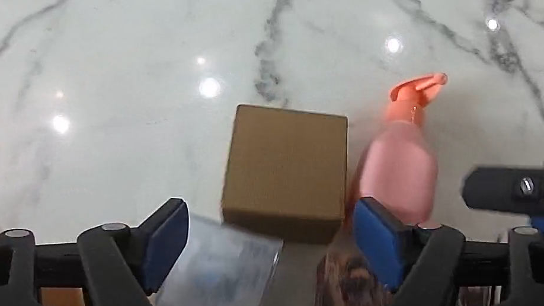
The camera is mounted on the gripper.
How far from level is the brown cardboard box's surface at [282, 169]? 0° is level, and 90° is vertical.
3°
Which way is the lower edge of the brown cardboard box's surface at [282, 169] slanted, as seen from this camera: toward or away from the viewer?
toward
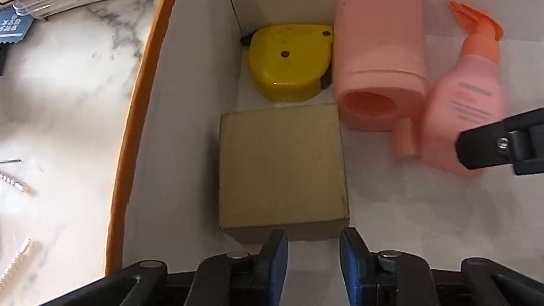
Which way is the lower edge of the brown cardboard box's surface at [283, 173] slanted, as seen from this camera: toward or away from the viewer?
toward
